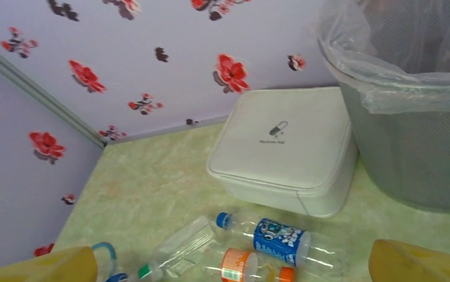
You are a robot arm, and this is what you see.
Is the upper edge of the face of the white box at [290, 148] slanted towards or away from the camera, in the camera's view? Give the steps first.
Normal (right, down, forward): (-0.46, -0.58, -0.67)
Result: Away
